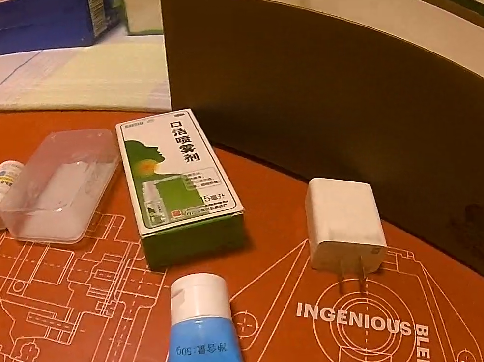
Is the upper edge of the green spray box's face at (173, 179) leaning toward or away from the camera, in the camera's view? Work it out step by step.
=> Normal (right, down, forward): [0.04, -0.75, -0.66]
Result: Away
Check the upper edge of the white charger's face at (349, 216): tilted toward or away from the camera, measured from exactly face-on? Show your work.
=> Normal (right, down, forward): [0.02, -0.73, -0.68]
Result: Away
